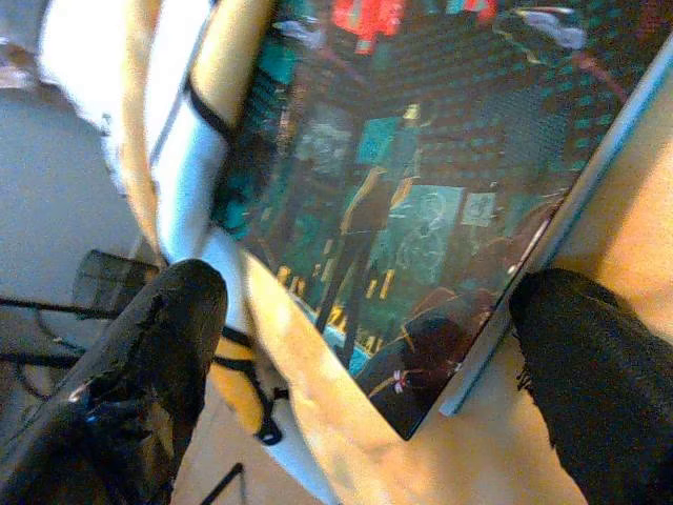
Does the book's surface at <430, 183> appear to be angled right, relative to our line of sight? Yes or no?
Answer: No.
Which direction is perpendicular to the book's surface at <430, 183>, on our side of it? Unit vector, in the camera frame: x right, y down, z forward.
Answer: x=-0.75, y=-0.07, z=-0.66
